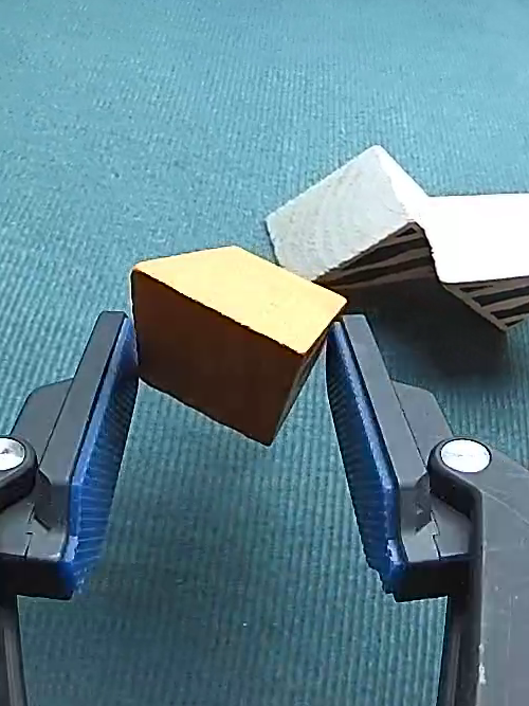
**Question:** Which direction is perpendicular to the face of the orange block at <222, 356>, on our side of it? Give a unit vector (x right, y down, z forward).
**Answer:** x=-0.41, y=0.72, z=-0.57

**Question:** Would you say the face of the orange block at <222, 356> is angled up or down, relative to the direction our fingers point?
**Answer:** down

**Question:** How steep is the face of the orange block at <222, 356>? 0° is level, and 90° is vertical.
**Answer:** 85 deg

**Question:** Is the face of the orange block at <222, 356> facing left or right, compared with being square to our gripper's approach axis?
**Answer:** left

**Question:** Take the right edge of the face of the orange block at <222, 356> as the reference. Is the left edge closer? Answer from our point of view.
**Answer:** no

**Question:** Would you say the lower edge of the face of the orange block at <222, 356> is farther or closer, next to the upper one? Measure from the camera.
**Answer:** farther

